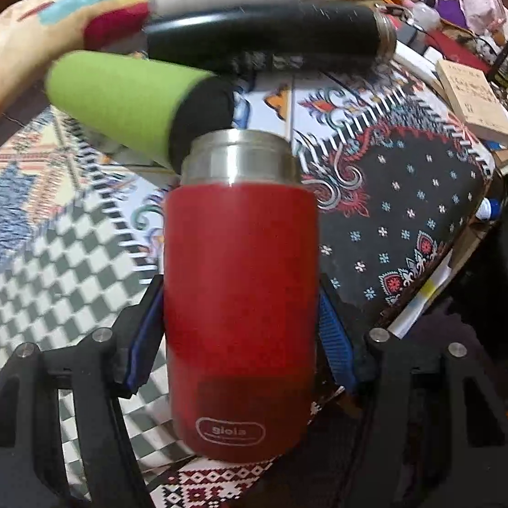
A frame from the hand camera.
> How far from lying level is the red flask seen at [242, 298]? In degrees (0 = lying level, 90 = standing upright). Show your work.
Ends: lower [242, 462]; upper [242, 129]
Axis, upper to lower (right, down, forward): (0.00, 1.00, 0.00)
Up: (-0.05, -0.27, -0.96)
Result: 16°
